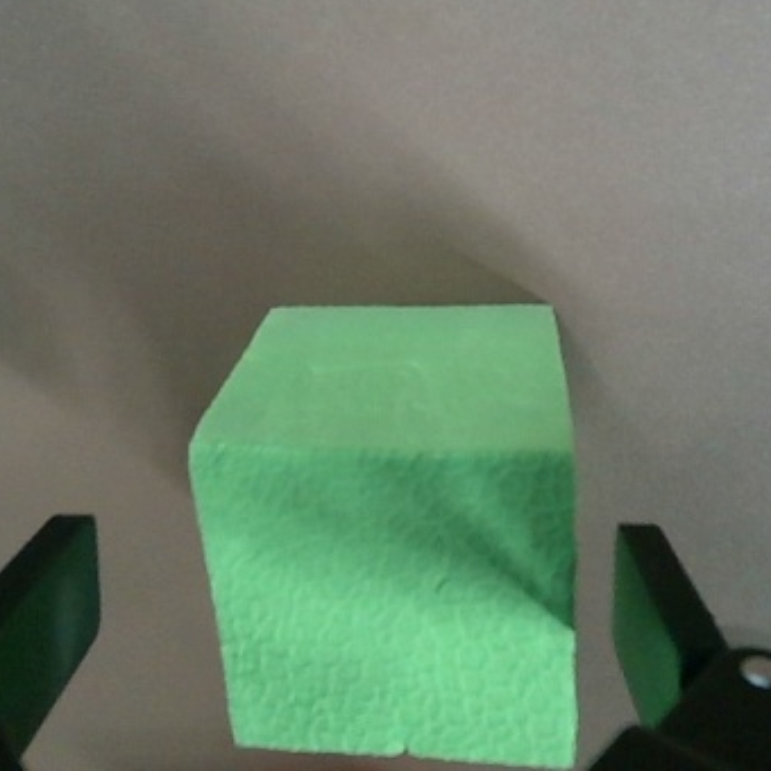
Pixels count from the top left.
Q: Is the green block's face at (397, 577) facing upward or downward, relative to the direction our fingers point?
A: down
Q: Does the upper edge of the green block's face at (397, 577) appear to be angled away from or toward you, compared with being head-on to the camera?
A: toward
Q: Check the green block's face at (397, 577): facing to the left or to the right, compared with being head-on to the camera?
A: left
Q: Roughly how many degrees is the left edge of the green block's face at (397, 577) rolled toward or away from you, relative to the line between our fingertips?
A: away by 6°
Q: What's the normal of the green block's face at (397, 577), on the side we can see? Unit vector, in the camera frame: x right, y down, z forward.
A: (-0.13, 0.42, -0.90)
